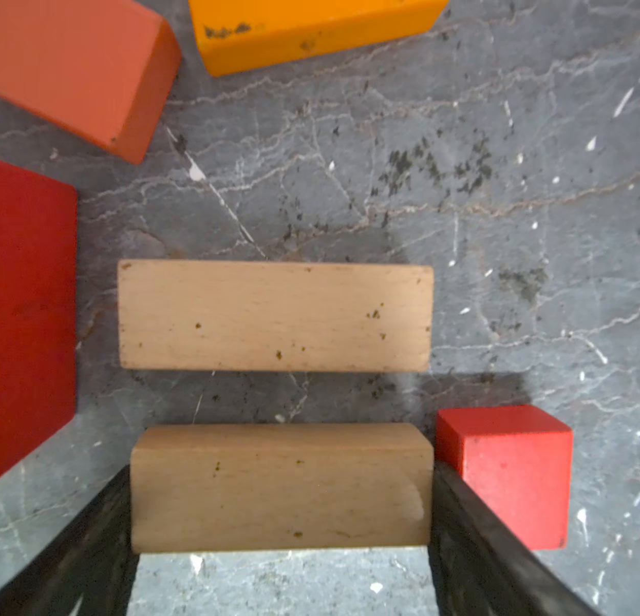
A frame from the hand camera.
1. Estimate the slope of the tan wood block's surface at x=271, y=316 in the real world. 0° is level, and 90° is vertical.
0 degrees
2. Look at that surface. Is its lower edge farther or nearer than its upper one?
farther
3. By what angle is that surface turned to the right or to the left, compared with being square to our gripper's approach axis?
1 degree to the right
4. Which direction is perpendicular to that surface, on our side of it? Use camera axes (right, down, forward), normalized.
(0.13, 0.15, -0.98)
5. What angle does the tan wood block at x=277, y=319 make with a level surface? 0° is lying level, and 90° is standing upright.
0 degrees
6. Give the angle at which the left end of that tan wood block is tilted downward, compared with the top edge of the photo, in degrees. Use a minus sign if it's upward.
0
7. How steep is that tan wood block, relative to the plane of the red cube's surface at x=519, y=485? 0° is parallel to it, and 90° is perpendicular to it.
1 degree
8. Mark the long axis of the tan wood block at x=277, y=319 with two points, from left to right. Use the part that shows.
x=116, y=319 and x=434, y=318
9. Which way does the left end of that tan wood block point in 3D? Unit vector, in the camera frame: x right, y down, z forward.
(-0.99, 0.01, -0.13)
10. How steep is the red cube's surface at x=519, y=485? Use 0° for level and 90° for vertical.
1 degree
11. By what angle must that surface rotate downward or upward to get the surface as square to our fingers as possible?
turn it 21 degrees downward
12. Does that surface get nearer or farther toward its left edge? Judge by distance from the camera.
nearer
